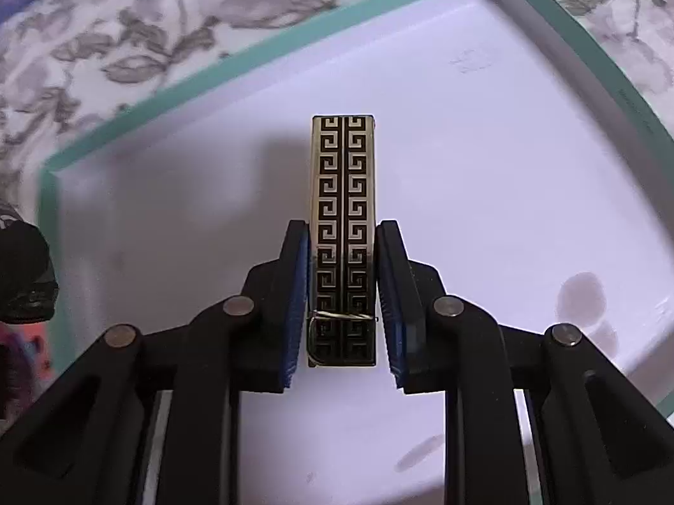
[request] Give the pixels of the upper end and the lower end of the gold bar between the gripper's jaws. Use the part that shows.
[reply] (346, 114) and (338, 367)
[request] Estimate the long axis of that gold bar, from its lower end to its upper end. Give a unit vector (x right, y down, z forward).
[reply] (0.03, -1.00, 0.04)
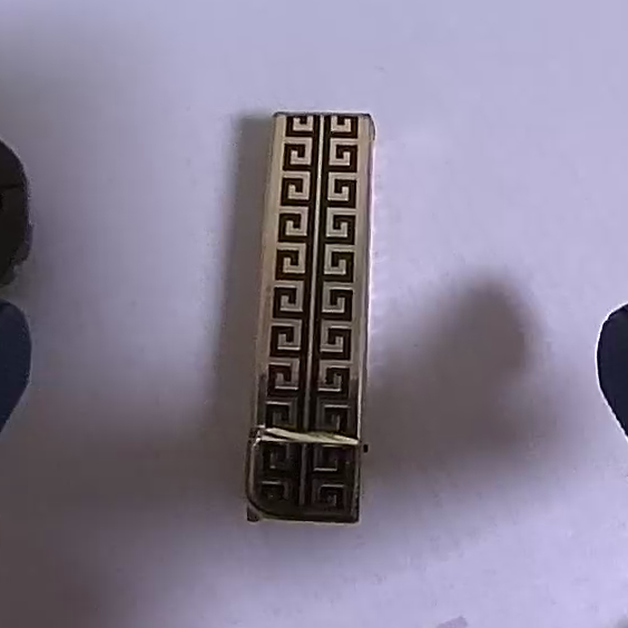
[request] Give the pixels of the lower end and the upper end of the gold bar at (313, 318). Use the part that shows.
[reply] (304, 522) and (321, 112)
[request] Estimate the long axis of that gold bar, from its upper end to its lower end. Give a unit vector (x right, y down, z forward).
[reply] (-0.04, 0.98, -0.18)
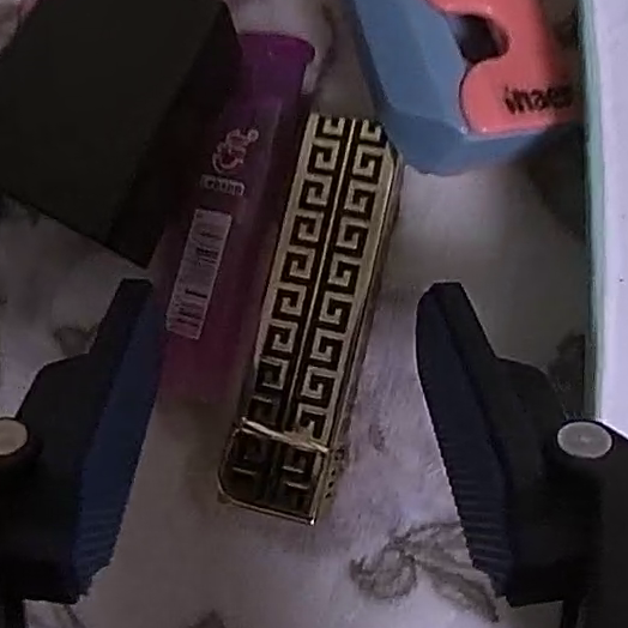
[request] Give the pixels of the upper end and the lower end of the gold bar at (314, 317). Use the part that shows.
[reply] (356, 118) and (269, 514)
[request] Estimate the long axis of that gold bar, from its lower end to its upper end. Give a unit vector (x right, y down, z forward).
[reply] (0.21, -0.98, 0.05)
